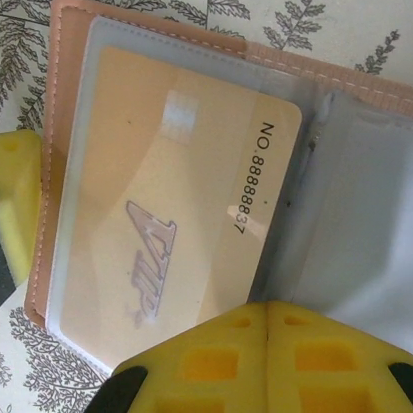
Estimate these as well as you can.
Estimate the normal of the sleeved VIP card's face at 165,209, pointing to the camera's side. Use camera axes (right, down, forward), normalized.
x=-0.51, y=0.21, z=-0.83

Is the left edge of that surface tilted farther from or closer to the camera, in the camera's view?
farther

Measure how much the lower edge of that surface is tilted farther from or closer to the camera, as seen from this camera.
15° farther

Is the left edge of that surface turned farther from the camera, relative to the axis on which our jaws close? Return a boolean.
true

